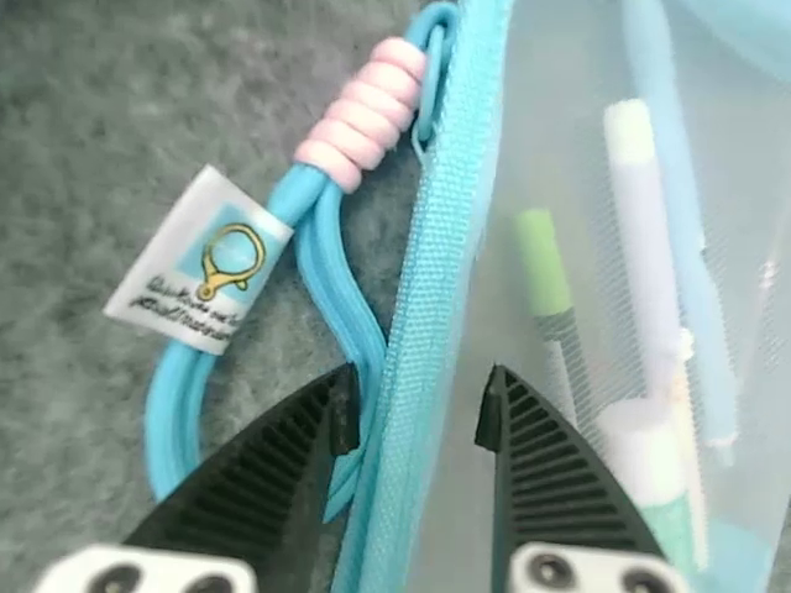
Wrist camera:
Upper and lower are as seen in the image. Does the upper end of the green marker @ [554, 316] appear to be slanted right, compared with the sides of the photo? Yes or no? no
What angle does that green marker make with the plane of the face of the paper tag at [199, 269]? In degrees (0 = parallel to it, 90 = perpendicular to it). 12 degrees
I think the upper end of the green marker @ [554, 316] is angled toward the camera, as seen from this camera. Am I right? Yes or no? yes
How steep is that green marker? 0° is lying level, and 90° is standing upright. 3 degrees
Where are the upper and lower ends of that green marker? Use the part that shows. [529, 209] and [580, 427]
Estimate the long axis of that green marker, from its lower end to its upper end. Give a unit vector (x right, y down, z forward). [-0.27, -0.95, -0.16]
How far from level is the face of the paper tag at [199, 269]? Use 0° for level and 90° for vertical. 11 degrees
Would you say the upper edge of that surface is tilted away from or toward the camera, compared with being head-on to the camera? toward the camera
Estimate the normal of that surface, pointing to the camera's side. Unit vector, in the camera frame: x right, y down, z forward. [0.44, 0.24, -0.86]
